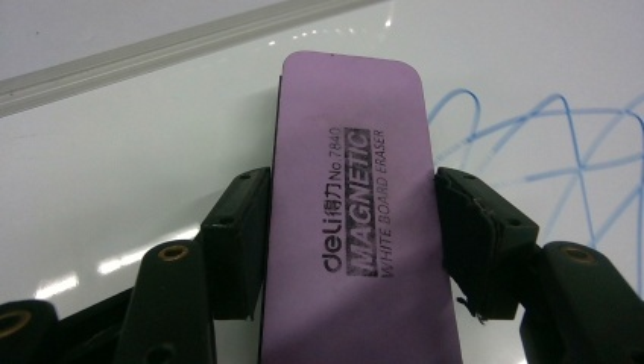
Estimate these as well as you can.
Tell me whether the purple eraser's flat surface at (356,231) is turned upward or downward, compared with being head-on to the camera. up
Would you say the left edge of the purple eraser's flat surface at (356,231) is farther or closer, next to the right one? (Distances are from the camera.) closer
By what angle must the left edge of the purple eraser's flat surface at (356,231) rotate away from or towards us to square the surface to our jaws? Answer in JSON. {"turn": "away", "degrees": 7}
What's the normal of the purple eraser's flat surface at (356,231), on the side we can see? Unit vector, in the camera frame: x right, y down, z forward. [0.12, -0.39, -0.91]
